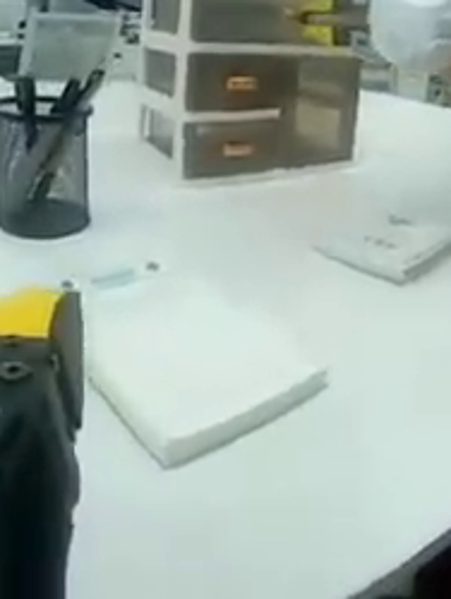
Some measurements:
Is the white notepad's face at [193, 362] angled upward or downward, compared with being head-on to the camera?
Up
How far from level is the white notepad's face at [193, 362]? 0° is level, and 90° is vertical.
1°
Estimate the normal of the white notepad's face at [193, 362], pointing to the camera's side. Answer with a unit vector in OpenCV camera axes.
[0.02, -0.84, -0.53]
